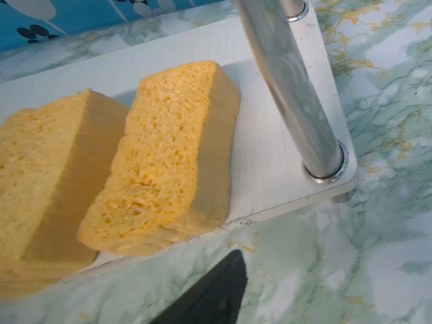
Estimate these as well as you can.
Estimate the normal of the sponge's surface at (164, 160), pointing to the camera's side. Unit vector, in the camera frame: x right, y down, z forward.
x=-0.54, y=-0.40, z=-0.74
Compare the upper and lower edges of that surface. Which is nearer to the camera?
The lower edge
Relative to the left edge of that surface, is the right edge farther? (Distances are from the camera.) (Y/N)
N
